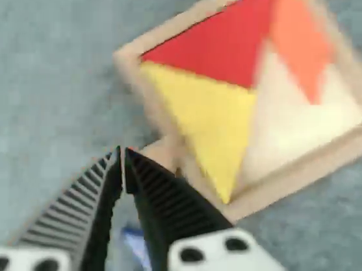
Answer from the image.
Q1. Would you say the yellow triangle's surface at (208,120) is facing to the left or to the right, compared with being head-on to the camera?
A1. right

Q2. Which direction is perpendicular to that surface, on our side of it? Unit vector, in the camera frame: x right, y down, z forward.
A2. x=0.08, y=0.02, z=-1.00

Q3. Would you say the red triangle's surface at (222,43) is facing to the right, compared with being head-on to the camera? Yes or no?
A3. yes

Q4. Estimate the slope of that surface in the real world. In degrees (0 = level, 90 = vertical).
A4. 1 degree

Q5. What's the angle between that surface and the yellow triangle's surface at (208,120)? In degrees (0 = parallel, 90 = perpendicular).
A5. 0 degrees

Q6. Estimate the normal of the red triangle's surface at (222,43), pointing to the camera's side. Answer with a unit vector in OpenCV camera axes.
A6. x=0.07, y=0.01, z=-1.00

